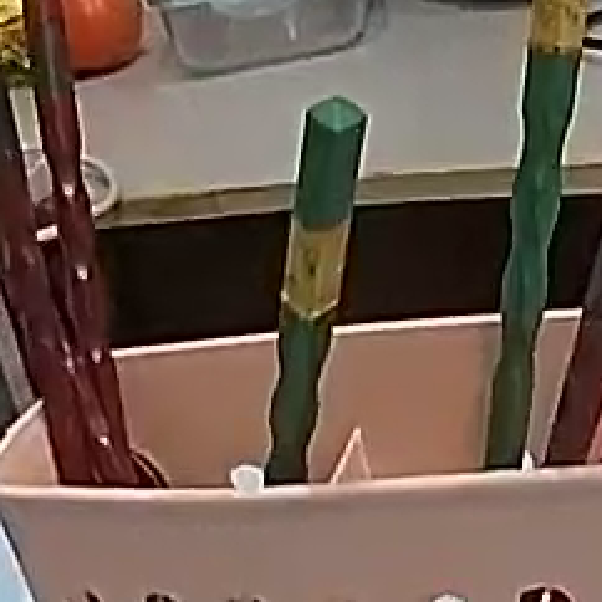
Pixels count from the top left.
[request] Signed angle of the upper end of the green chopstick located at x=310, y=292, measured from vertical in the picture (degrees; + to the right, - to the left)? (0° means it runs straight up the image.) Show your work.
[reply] Ends: upper x=338, y=97; lower x=284, y=488
Result: 8
